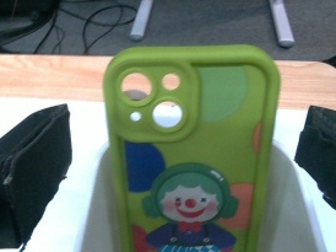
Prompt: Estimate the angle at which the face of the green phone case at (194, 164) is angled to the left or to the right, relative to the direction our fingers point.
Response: to the left by 1 deg

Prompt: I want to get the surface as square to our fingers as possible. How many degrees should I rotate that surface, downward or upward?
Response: turn it upward by 4 deg

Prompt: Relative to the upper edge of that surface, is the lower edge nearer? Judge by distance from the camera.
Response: nope

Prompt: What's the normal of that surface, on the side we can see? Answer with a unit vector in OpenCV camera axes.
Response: (0.02, 0.44, -0.90)

